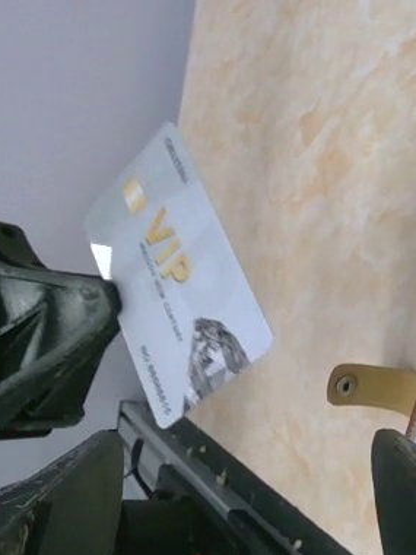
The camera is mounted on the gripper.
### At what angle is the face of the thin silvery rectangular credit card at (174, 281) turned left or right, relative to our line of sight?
Left by 46 deg.

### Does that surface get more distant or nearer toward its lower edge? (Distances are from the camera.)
Nearer.

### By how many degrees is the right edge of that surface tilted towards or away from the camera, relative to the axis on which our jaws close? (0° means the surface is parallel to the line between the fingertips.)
Towards by 39 deg.

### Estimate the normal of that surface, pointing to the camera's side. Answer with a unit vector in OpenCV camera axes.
[-0.68, -0.13, -0.72]

